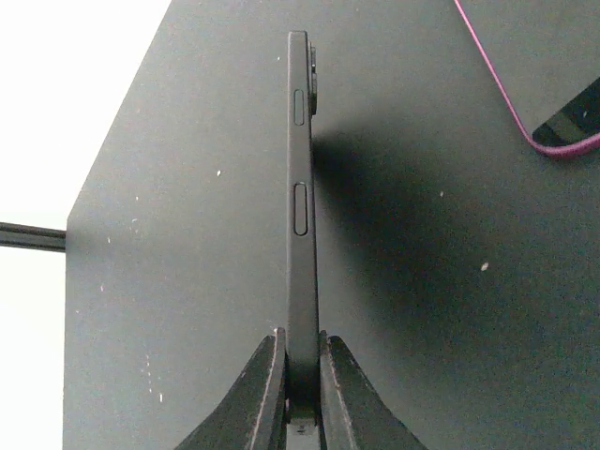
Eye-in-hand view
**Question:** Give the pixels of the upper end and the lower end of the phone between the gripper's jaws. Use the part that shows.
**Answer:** (x=297, y=31) and (x=304, y=433)

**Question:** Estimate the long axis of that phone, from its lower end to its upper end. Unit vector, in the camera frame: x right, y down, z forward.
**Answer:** (-0.02, -0.89, 0.45)

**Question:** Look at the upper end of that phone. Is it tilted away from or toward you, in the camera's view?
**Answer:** Away from me

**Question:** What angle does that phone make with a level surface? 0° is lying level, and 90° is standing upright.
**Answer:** 9 degrees

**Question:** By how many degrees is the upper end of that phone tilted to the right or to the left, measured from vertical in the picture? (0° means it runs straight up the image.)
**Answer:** To the left by 1 degree

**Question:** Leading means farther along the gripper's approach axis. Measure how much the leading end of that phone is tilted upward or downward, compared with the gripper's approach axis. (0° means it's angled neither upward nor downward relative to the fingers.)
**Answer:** Upward by 38 degrees

